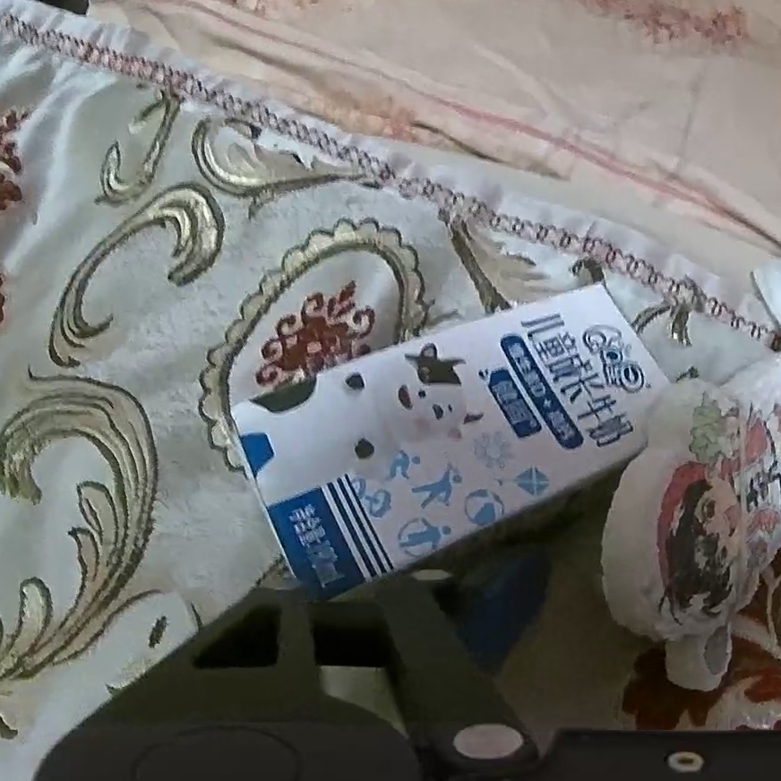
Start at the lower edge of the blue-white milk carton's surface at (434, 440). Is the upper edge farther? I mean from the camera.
Yep.
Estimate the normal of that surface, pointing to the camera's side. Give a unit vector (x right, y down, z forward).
x=0.07, y=-0.50, z=-0.86
